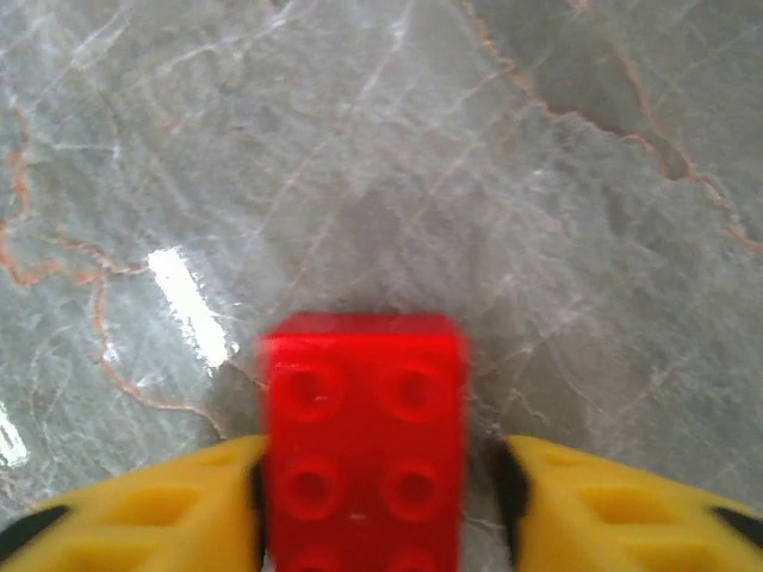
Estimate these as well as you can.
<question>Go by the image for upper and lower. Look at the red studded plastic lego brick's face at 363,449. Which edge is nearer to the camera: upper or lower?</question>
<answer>The upper edge</answer>
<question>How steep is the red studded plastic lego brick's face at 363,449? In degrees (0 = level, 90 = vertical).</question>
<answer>0 deg</answer>
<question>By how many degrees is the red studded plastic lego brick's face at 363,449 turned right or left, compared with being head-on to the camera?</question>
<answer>Left by 5 deg</answer>
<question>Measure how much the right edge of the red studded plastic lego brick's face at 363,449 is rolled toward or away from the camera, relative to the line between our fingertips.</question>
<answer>Toward the camera by 2 deg</answer>
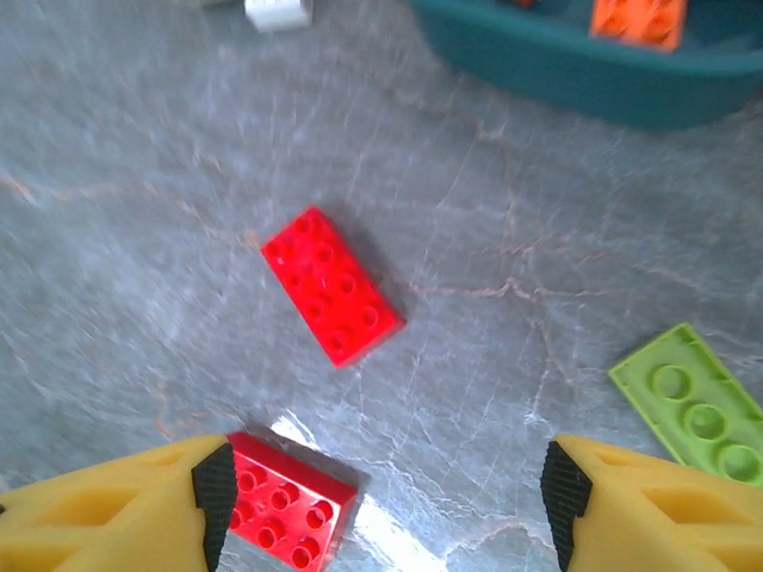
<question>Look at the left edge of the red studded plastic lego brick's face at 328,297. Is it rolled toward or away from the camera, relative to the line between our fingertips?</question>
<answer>Away from the camera</answer>
